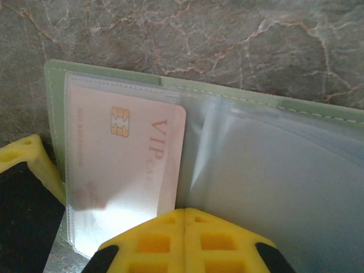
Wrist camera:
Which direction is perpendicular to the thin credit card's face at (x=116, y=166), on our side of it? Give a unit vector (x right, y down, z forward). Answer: [-0.40, 0.21, -0.89]
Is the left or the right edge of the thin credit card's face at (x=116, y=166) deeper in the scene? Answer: left
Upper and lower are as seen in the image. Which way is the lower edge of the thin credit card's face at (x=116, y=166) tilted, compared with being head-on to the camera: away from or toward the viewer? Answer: away
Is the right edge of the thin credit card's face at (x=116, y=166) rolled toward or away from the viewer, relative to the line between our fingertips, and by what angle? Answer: 23 degrees toward
